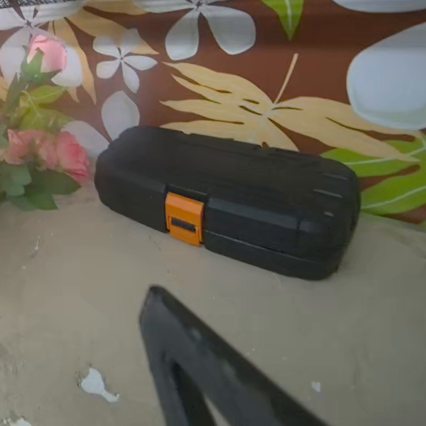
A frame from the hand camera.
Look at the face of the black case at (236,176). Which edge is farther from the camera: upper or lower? The upper edge.
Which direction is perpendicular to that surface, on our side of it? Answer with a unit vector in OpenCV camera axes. [0.08, -0.80, -0.60]
